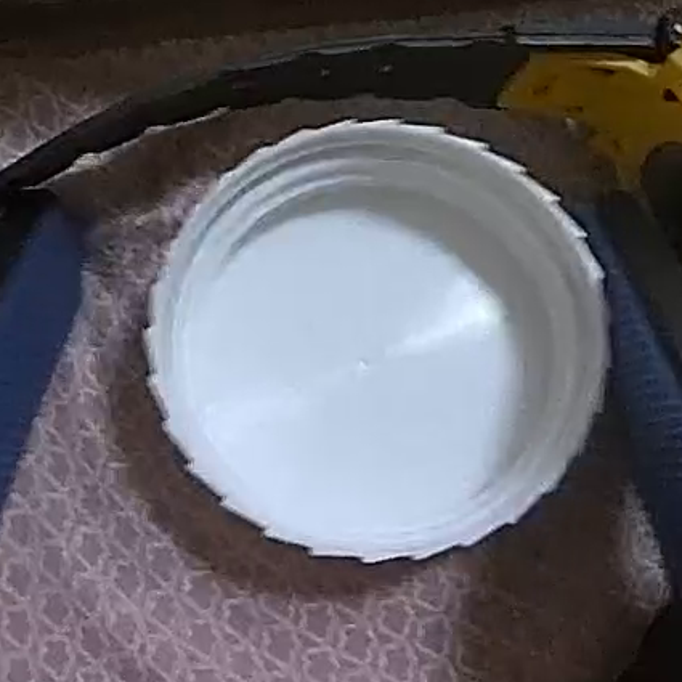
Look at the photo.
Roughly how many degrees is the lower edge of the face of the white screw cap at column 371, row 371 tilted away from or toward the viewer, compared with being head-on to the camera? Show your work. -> Normal (right, down, forward): x=0.06, y=-0.14, z=-0.99
Result: 6 degrees toward
